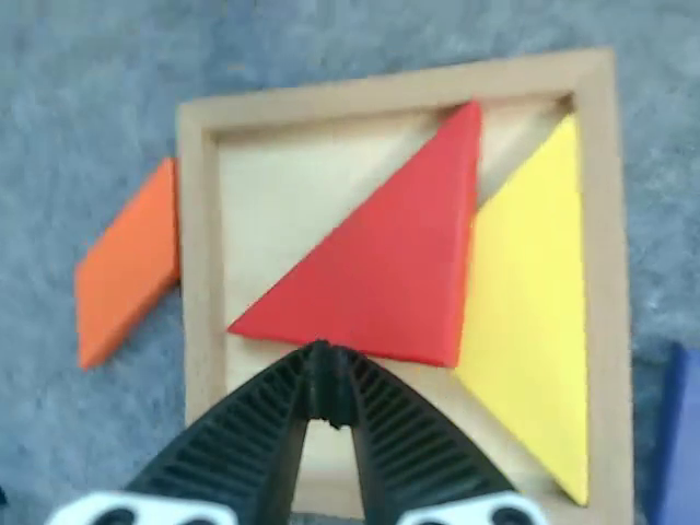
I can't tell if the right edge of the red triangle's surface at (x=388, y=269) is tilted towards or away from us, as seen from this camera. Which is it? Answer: towards us
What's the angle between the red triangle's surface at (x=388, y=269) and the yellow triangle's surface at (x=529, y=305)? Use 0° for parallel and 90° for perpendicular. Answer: 6°
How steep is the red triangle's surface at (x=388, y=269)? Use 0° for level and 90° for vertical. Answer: 5°
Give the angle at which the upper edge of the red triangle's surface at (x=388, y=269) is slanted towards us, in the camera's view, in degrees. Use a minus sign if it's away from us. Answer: -5
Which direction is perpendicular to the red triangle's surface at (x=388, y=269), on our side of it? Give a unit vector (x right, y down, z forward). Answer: (-0.32, -0.09, -0.94)
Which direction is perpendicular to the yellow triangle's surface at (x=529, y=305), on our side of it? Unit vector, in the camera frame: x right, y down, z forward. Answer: (-0.28, -0.01, -0.96)
